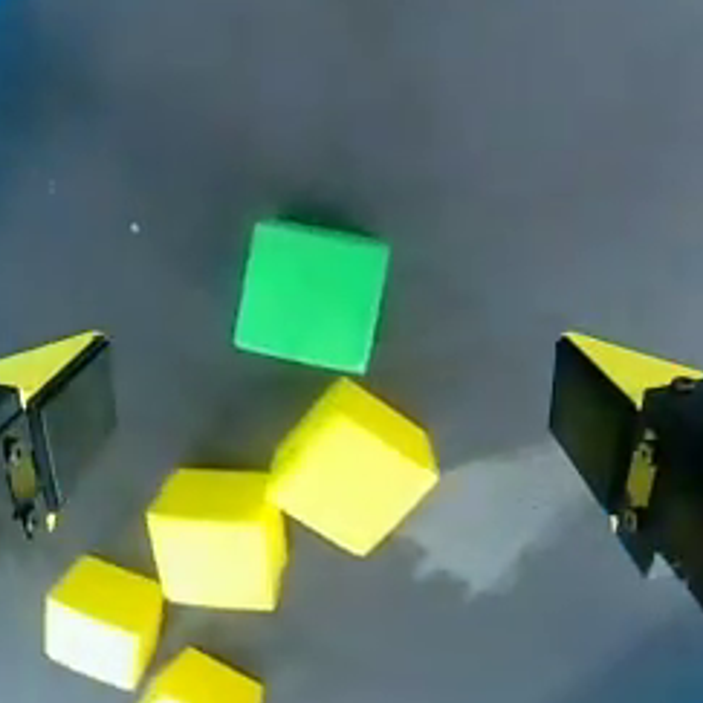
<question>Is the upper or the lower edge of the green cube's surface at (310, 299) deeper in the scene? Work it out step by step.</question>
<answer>Normal (right, down, forward): (-0.04, 0.25, -0.97)
Result: lower</answer>
